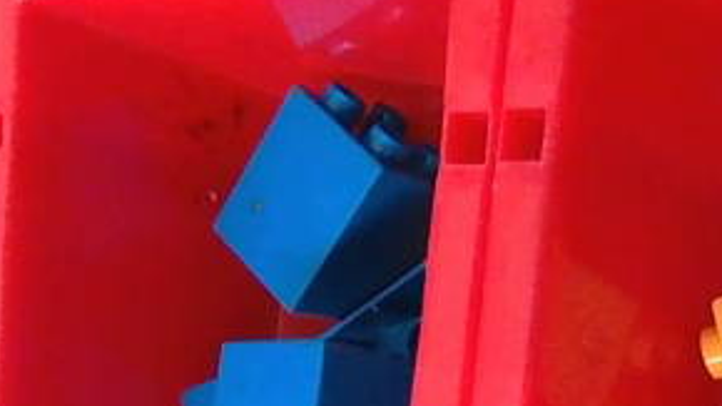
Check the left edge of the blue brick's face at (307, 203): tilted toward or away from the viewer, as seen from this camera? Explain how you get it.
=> Normal (right, down, forward): [-0.60, -0.17, -0.78]
Result: Away from the viewer.
